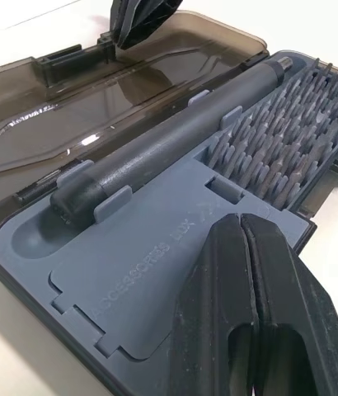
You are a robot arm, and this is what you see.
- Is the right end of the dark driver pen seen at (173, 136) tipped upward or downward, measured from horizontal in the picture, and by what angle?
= 33° up.
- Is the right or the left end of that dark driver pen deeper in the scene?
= Right.
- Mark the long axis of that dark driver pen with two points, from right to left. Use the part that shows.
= (291, 59) and (57, 213)
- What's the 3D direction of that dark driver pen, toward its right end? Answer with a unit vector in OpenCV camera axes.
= x=0.67, y=-0.55, z=0.50
